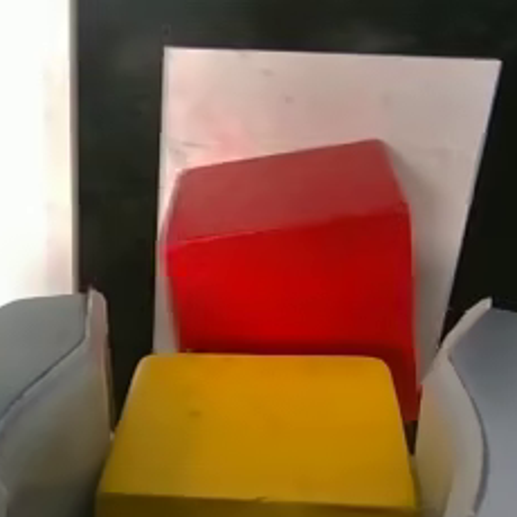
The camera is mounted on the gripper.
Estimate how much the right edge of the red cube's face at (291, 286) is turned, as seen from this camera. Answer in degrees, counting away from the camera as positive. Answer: 3
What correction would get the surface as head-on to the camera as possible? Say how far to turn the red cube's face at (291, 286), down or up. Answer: Turn it up by 20°.
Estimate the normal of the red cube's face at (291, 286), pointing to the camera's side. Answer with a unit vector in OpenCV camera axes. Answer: x=0.02, y=0.31, z=-0.95
